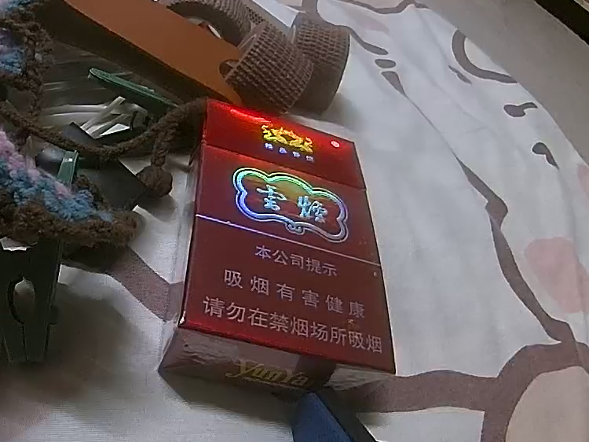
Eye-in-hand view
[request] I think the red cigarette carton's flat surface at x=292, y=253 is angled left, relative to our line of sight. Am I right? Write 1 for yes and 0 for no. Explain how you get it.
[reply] Normal (right, down, forward): (0.39, -0.66, -0.64)
Result: 0
